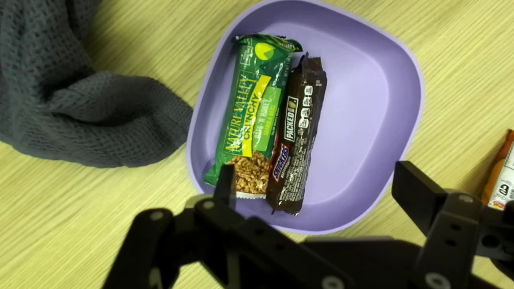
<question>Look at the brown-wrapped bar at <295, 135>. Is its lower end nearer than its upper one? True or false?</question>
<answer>false</answer>
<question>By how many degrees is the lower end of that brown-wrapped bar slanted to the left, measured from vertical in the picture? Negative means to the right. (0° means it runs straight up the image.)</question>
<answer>10</answer>
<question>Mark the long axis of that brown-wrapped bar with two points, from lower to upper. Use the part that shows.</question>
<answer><282, 214> and <309, 53></answer>
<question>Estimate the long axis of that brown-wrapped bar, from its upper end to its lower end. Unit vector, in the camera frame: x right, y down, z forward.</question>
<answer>(-0.13, 0.96, 0.25)</answer>
